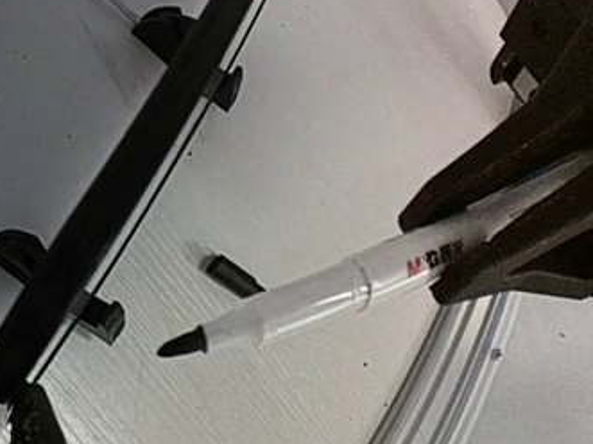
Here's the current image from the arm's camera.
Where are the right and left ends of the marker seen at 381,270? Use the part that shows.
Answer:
592,155 and 159,357
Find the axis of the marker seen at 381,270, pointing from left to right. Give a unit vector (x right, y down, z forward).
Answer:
(0.86, -0.30, 0.40)
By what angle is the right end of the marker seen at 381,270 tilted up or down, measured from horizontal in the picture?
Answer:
up by 25 deg
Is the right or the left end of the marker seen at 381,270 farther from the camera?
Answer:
right
